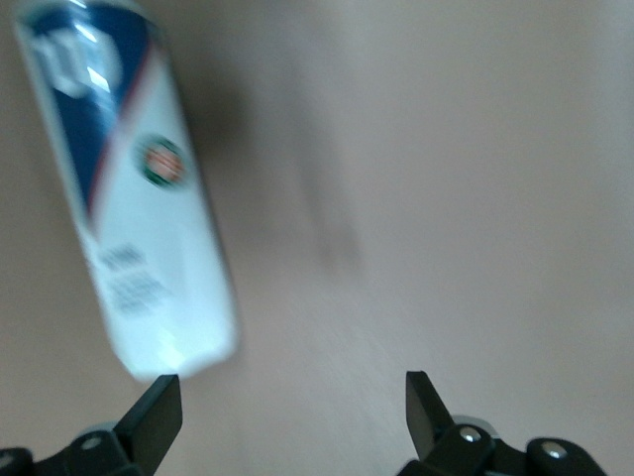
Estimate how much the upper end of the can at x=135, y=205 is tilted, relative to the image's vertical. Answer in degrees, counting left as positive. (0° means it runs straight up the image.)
16
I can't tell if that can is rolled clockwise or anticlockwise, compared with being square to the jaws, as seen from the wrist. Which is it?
Anticlockwise
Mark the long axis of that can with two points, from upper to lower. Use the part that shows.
x=76, y=0 and x=186, y=376
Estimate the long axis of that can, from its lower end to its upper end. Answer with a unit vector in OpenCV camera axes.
(-0.18, -0.96, -0.22)
